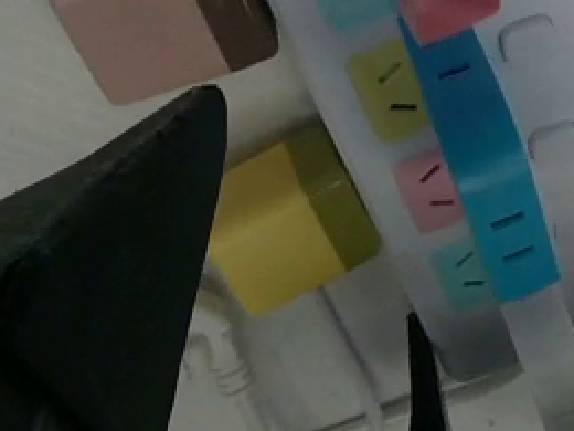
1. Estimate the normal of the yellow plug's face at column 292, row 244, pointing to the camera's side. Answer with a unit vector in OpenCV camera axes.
x=0.12, y=0.69, z=-0.71
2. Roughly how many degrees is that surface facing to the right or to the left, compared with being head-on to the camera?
10 degrees to the right
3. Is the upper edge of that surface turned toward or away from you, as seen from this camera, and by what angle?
46 degrees toward me
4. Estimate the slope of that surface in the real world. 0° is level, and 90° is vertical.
3 degrees
